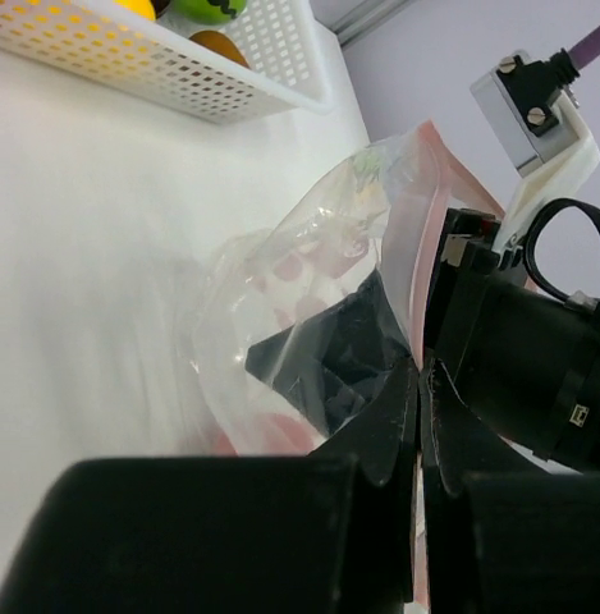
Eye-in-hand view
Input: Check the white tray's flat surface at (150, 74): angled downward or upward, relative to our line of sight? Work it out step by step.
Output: Normal (right, down, forward): (0.05, 1.00, 0.03)
Result: Down
